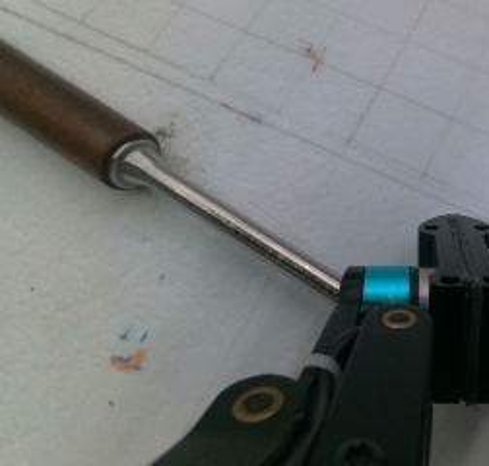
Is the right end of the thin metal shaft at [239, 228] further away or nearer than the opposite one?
nearer
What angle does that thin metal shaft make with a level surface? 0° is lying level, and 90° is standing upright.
2 degrees
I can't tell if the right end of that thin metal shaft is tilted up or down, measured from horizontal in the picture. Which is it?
down
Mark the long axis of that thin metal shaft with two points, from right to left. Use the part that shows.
[341, 290] and [117, 153]
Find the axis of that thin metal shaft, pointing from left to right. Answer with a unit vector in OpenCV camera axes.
[0.77, 0.50, -0.40]
